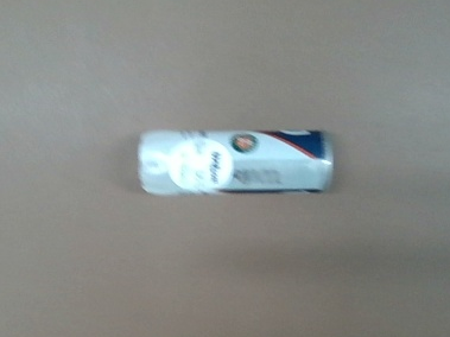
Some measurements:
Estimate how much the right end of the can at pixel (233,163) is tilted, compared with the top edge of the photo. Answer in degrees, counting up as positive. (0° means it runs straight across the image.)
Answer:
0
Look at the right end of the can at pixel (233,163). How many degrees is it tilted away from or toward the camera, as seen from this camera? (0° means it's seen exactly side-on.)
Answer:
3° away from the camera
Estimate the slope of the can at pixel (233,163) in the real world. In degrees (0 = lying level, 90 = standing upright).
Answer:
0°
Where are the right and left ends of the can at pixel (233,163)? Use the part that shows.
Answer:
(333,163) and (138,164)
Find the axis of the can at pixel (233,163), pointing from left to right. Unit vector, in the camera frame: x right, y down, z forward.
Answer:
(1.00, 0.00, 0.04)
